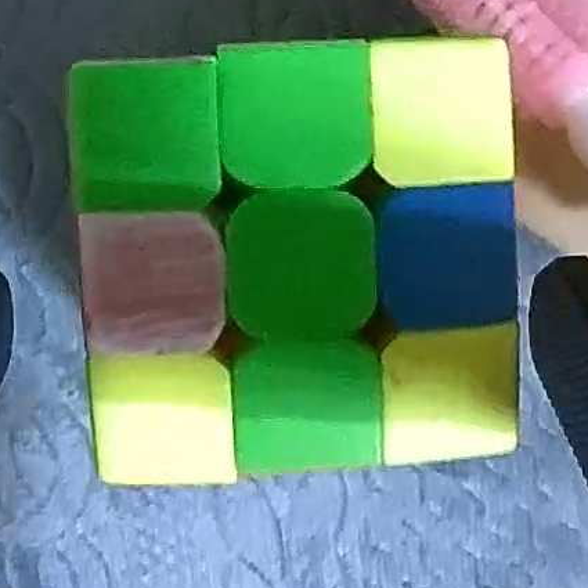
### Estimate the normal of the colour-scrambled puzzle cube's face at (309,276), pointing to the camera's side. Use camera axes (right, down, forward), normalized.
[0.06, 0.21, -0.98]

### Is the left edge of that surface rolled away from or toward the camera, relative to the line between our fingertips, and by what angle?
1 degree toward

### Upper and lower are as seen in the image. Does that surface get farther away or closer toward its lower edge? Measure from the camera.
farther away

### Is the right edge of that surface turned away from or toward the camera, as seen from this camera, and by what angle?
5 degrees away

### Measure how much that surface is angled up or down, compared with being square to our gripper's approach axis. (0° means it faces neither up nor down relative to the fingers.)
20 degrees up

